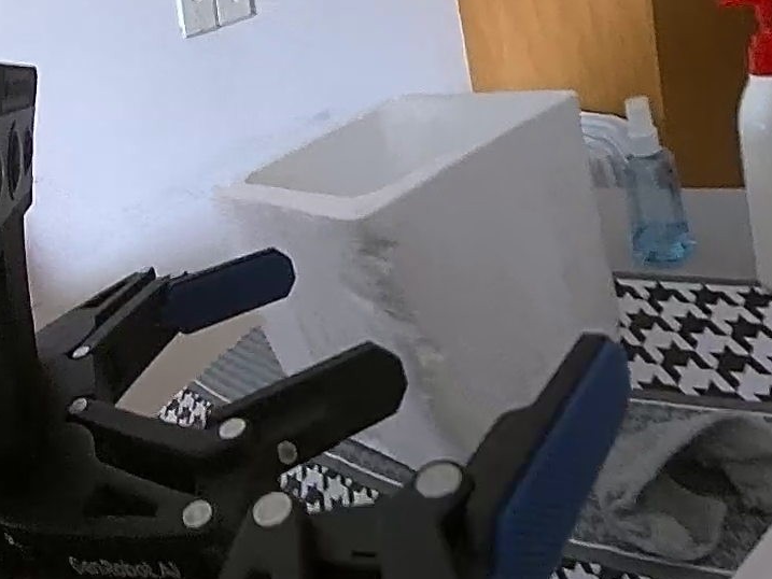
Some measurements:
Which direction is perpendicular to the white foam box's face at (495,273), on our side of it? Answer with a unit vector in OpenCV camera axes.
x=0.62, y=0.13, z=-0.77
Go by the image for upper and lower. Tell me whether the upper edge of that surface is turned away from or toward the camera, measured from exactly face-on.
Toward the camera.
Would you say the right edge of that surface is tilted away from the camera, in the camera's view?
Yep.
